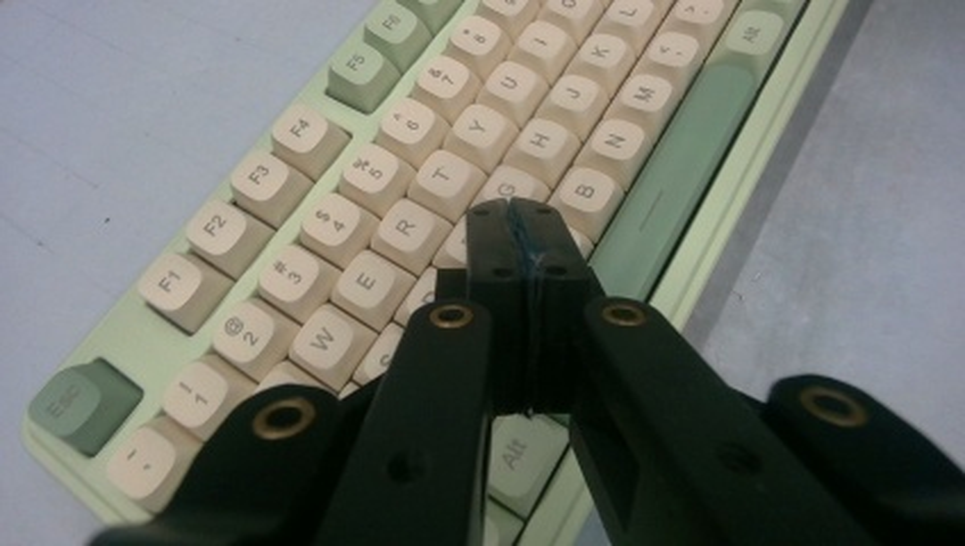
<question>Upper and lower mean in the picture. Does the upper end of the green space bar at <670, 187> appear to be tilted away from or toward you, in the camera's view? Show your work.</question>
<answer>Ends: upper <742, 65>; lower <607, 292>
Axis, lower to upper (right, down, forward): (0.55, -0.79, 0.26)
Result: Away.</answer>
